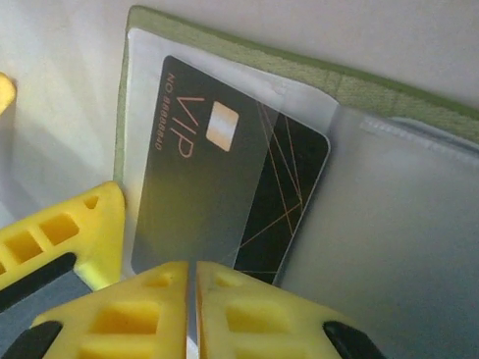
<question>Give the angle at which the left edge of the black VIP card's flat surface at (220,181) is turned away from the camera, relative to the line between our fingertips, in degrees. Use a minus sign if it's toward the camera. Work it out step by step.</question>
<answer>Normal (right, down, forward): x=-0.59, y=0.26, z=-0.76
Line between the fingertips: x=0.99, y=0.00, z=0.13
Result: 43</answer>
